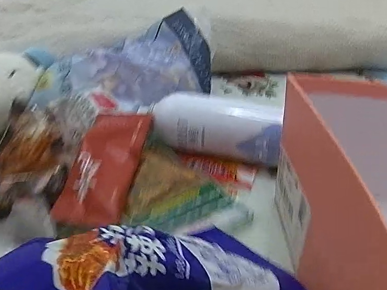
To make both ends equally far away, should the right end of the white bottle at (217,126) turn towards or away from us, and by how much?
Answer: turn it away from us by 10°
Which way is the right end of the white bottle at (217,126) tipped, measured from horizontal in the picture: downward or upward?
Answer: downward
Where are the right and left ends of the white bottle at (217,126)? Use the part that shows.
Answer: (281,140) and (151,114)
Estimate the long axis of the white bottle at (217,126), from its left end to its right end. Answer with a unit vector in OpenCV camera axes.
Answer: (0.96, 0.18, -0.22)
